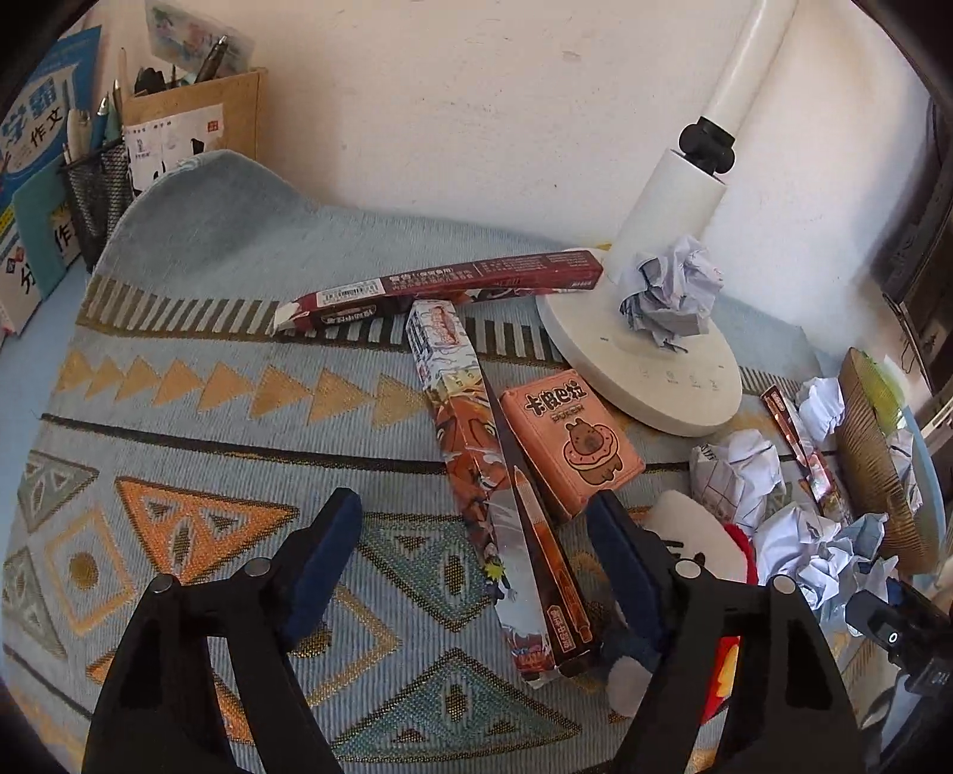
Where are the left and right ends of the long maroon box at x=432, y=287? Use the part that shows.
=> x=267, y=324 and x=601, y=267
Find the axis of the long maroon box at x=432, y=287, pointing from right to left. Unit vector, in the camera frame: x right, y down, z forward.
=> x=-0.91, y=0.24, z=-0.33
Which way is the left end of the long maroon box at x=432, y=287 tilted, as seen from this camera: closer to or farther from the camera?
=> Closer
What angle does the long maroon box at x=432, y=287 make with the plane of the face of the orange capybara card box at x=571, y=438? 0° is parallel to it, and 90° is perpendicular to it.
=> 5 degrees
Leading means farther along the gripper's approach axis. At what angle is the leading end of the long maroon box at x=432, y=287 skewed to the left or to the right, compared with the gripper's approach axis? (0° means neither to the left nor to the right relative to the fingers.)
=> Right by 68 degrees
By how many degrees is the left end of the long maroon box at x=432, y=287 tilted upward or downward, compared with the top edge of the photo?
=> Down by 10 degrees
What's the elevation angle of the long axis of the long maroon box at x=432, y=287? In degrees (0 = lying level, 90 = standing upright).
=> 6 degrees
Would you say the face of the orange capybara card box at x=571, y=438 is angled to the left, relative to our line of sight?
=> No
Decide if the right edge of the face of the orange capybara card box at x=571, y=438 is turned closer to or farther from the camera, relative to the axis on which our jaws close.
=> Farther
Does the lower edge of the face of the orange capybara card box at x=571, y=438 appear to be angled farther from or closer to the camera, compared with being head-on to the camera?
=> Closer
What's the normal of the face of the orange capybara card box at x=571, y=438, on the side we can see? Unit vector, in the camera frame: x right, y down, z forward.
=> x=0.23, y=-0.59, z=-0.77
